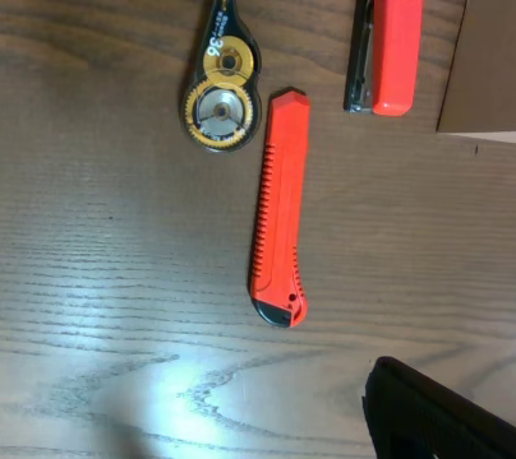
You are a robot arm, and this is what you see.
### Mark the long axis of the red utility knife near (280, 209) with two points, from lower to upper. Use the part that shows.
(273, 325) and (287, 90)

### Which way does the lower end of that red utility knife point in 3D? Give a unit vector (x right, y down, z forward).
[-0.05, 0.99, 0.15]

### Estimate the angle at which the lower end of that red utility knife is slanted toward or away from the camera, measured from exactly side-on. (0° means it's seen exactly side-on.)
away by 6°

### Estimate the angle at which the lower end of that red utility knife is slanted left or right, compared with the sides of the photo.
left by 3°

